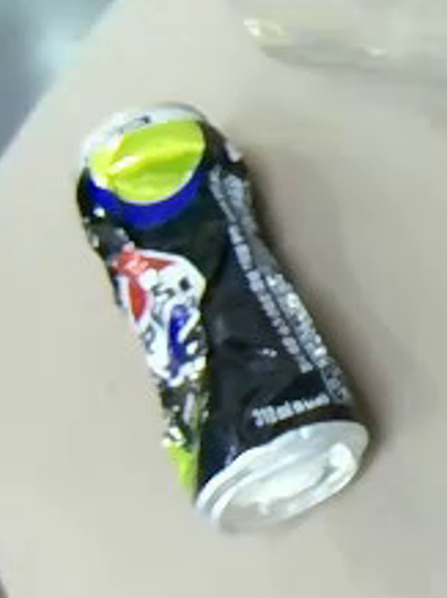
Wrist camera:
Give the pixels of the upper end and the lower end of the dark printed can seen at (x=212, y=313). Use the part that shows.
(x=128, y=110) and (x=310, y=509)
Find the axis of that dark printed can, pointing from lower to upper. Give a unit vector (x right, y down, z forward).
(-0.37, -0.77, 0.52)
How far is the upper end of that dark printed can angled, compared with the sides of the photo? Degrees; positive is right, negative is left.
-25
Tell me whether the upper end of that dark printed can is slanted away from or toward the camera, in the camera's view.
Away.
